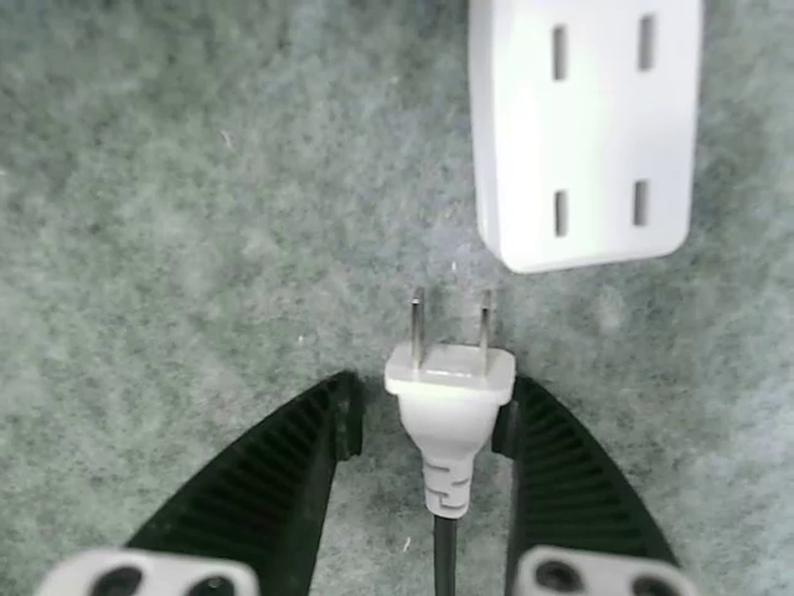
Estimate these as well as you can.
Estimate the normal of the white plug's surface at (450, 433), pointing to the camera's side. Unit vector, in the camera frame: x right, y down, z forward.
x=-0.10, y=0.45, z=-0.89
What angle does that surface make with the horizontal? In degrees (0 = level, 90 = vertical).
8 degrees
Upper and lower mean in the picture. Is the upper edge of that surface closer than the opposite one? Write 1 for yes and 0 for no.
1
